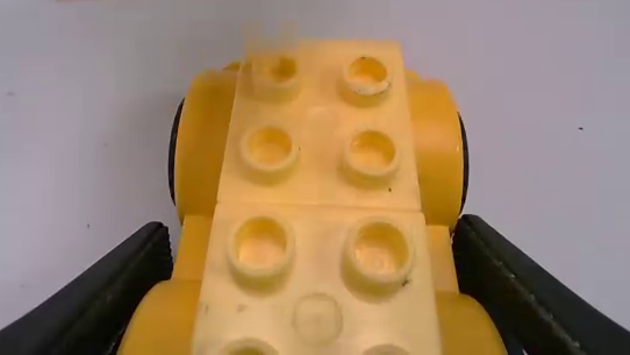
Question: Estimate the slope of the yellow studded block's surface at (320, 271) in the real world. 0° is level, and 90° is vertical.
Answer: 1 deg

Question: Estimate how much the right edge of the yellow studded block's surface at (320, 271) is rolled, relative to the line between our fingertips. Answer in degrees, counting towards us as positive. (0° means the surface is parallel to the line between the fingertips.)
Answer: 0

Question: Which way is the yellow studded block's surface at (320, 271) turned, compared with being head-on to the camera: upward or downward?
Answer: Up

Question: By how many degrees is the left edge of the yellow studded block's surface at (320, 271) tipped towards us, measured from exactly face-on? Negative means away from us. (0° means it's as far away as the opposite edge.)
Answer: 1

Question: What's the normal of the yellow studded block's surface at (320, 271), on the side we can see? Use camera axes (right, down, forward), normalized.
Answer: (0.01, -0.47, -0.88)

